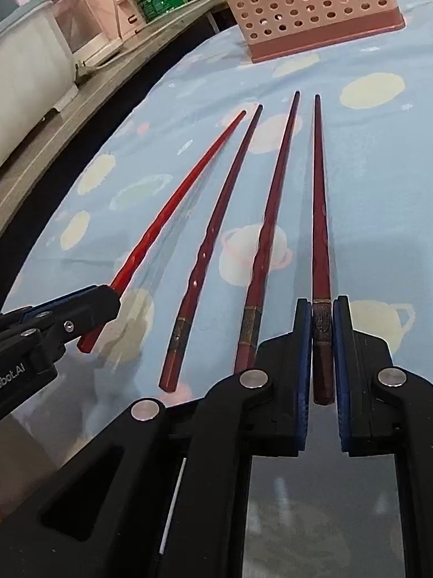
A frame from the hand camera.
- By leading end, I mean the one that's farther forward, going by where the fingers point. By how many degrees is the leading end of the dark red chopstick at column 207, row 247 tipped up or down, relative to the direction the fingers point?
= up by 36°
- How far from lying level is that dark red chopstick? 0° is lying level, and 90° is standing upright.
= 1°
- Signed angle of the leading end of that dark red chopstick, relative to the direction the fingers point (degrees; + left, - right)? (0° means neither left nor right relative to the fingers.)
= -6
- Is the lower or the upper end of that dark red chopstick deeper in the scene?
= upper
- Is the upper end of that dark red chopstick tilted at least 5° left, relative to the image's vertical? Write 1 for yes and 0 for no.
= 0
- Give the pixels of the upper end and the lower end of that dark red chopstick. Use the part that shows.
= column 261, row 105 and column 166, row 391
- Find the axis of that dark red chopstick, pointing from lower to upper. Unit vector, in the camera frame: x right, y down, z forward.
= x=0.25, y=-0.87, z=0.42
